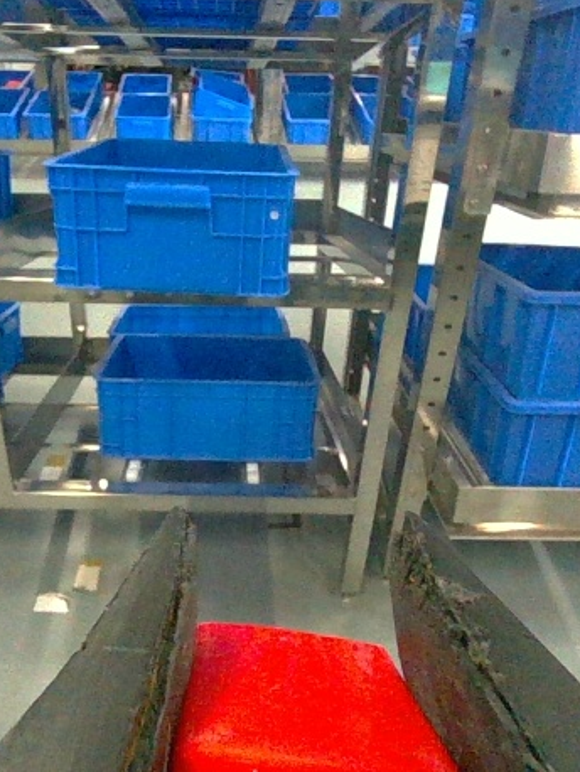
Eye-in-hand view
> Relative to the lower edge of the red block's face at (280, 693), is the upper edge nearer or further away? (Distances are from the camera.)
further away
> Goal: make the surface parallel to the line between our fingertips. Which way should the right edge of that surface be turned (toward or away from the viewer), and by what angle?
0°
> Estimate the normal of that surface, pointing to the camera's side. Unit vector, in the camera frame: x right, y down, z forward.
(0.04, -0.97, -0.25)
